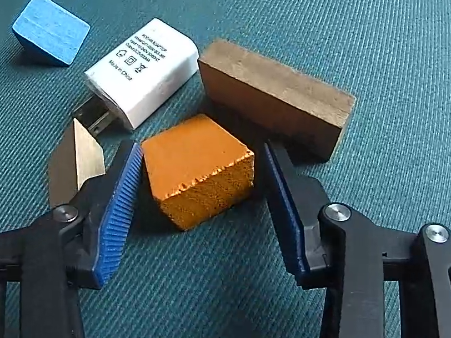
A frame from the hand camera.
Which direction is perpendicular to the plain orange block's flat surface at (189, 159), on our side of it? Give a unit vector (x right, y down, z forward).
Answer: (-0.22, -0.69, -0.69)
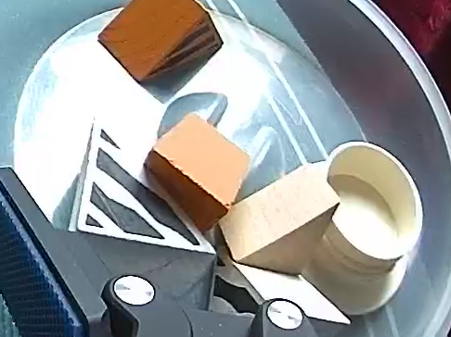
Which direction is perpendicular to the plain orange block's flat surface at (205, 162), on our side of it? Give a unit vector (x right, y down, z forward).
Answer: (0.58, -0.76, -0.29)
